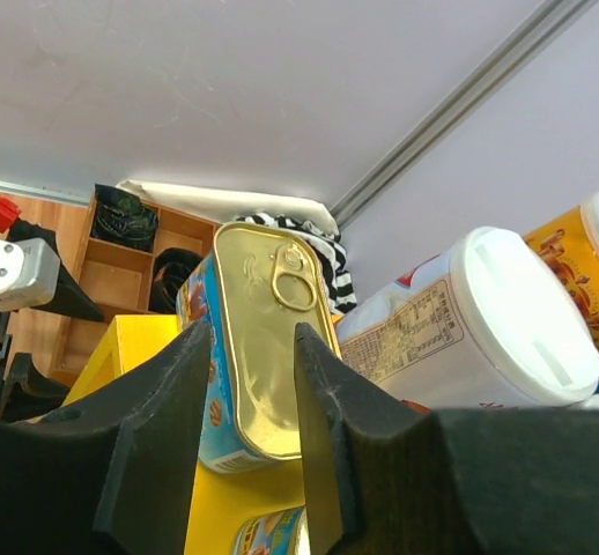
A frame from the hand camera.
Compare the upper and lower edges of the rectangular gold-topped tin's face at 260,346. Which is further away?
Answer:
upper
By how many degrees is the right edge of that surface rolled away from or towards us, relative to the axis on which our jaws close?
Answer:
away by 29 degrees
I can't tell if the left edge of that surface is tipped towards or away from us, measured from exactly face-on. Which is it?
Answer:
towards
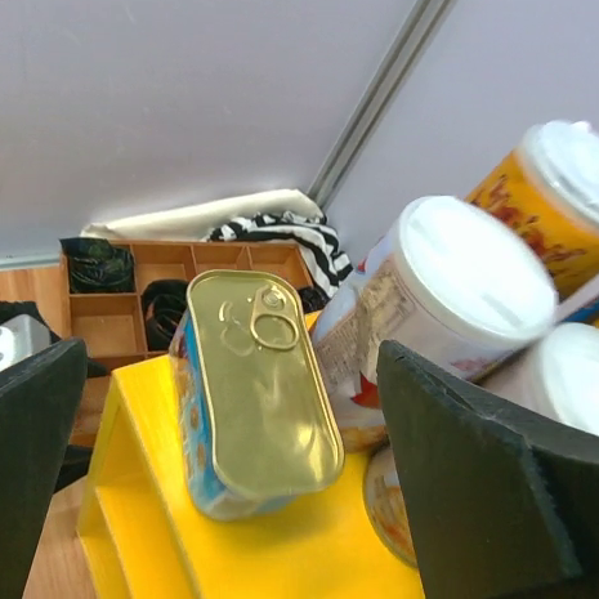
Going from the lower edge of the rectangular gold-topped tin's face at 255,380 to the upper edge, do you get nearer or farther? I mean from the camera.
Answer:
farther
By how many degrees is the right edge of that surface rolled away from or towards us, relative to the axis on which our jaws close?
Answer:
away by 18 degrees
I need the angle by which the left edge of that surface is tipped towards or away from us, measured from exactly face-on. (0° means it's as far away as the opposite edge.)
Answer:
towards by 21 degrees
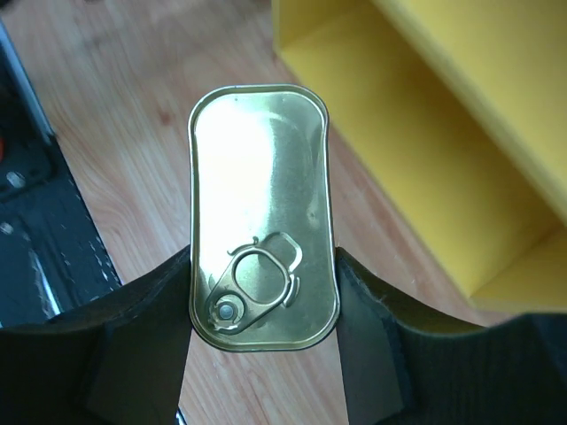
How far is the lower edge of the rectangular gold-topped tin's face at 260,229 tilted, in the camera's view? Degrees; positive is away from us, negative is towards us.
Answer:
-9
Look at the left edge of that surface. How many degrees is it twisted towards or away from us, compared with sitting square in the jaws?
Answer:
0 degrees
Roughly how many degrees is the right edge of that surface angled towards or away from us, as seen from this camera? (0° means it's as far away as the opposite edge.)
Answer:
towards by 4 degrees
